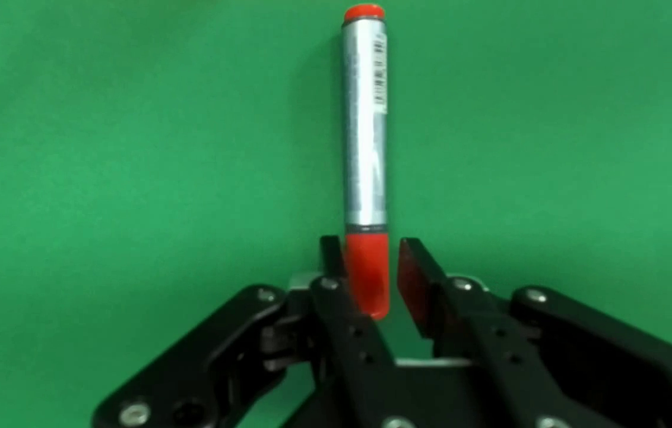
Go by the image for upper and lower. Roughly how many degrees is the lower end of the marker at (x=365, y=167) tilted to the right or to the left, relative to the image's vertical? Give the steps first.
Ends: lower (x=368, y=318); upper (x=363, y=4)
Result: right by 1 deg
